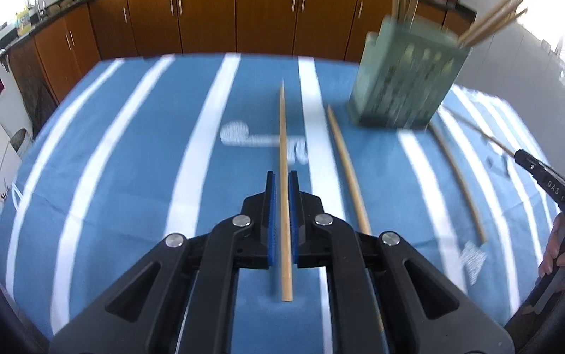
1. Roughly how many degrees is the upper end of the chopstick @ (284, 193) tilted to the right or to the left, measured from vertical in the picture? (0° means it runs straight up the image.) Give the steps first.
Ends: upper (281, 83); lower (286, 301)
Result: to the left by 1 degree
